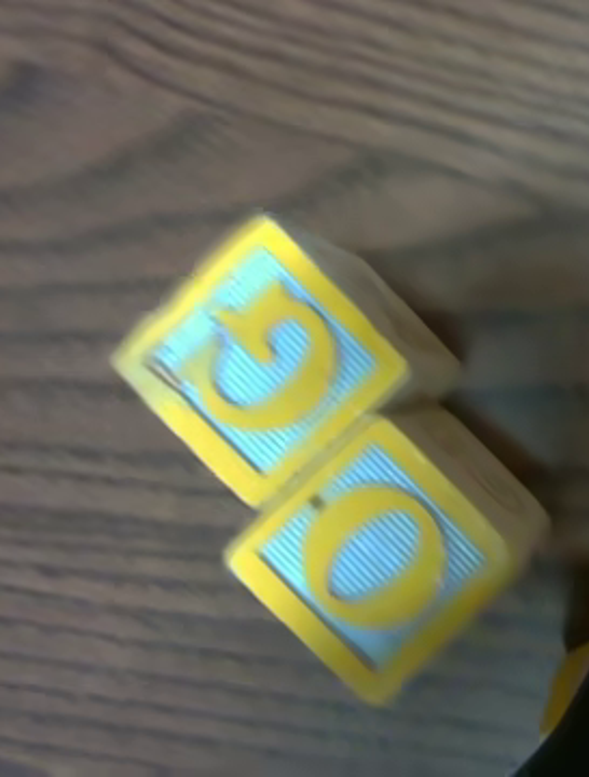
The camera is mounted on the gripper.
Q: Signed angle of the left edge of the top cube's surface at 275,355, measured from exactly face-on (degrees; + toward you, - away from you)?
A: -28
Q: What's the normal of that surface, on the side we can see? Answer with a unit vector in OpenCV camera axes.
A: x=-0.45, y=0.01, z=-0.89
